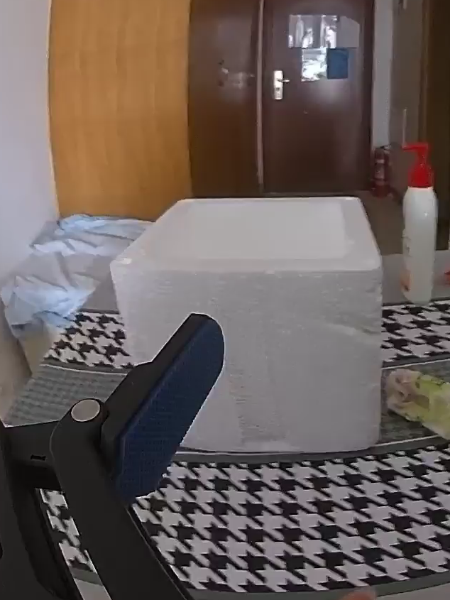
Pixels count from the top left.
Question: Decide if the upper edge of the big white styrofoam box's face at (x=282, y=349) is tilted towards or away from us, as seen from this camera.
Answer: towards us

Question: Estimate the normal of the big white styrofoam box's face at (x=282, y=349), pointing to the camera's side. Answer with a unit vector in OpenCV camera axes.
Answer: (-0.19, 0.46, -0.87)

